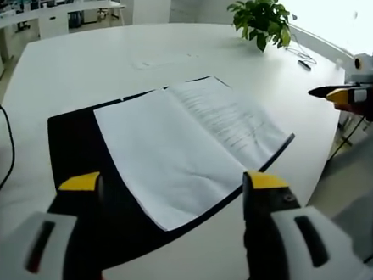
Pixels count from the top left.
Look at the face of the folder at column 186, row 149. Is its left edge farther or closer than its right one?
closer
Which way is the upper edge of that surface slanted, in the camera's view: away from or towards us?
away from us
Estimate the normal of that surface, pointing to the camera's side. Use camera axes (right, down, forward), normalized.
[0.13, -0.65, -0.75]
